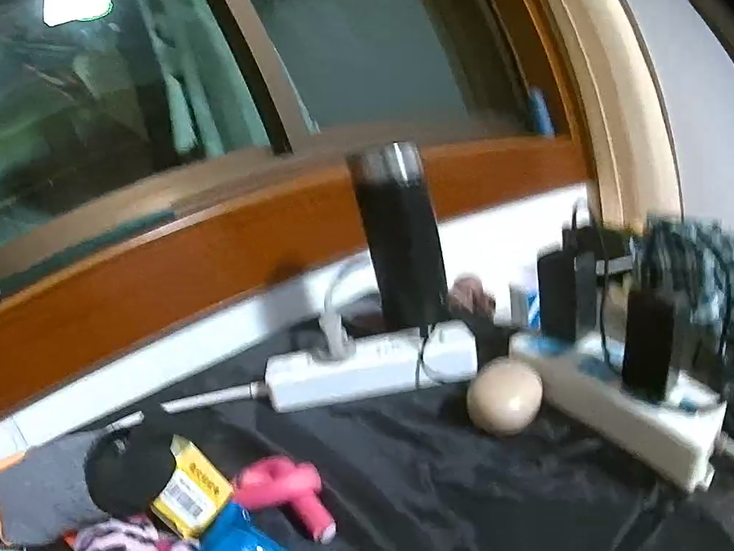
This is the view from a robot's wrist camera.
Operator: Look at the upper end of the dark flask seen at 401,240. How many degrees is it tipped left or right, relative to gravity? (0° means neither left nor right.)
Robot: 0°
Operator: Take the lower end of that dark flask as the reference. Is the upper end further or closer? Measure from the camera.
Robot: closer
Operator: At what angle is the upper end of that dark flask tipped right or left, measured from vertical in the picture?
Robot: left by 12°
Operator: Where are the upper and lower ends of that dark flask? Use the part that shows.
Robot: 377,145 and 417,337
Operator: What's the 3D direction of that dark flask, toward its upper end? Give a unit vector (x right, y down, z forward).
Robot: (-0.18, -0.96, -0.23)
